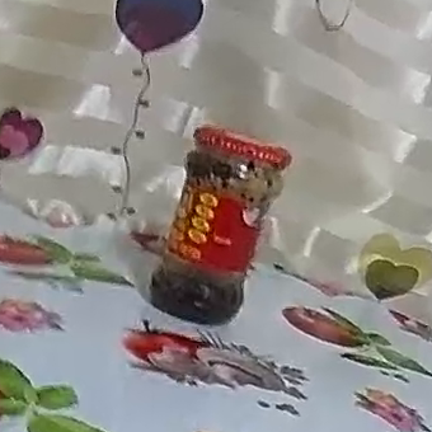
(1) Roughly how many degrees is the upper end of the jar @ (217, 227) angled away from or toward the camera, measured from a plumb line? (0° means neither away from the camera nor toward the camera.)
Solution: 0 deg.
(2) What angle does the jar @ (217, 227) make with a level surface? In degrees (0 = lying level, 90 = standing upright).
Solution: 89 deg.
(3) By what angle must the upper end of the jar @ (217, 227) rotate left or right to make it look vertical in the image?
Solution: Turn it 16 deg left.
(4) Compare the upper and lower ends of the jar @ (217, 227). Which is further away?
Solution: The lower end.
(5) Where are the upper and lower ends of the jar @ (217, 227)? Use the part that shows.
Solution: (245, 135) and (190, 321)
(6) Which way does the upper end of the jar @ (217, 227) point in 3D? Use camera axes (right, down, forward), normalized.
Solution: [0.27, -0.94, -0.20]
